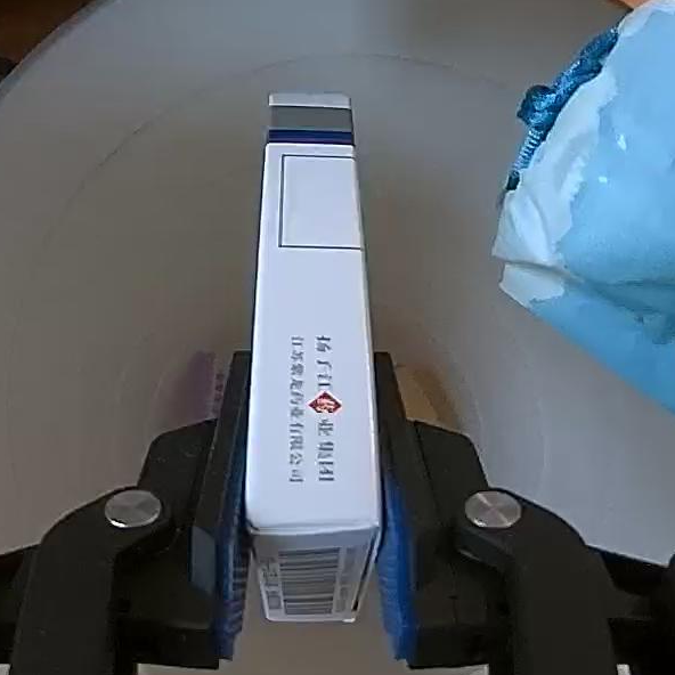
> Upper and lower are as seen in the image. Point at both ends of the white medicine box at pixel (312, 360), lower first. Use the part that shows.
(312, 622) and (312, 96)
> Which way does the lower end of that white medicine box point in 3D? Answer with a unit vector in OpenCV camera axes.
(0.02, 0.85, -0.53)
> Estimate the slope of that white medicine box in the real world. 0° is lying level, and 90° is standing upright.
18 degrees
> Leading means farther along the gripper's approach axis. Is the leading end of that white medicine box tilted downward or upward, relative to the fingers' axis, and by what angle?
Upward by 32 degrees
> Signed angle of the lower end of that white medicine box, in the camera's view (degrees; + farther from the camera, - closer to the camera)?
-36
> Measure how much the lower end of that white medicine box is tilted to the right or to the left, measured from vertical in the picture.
0 degrees
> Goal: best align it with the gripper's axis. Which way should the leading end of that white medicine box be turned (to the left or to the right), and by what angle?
Turn it to the left by 1 degree
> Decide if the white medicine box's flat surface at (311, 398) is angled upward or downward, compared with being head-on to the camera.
Upward
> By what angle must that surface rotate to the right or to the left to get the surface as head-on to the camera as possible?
Turn it to the left by 2 degrees
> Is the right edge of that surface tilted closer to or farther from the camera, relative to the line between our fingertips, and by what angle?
Farther from the camera by 1 degree
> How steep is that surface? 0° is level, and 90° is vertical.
20 degrees
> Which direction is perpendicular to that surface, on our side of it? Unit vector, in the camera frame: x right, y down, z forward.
(0.07, -0.54, -0.84)
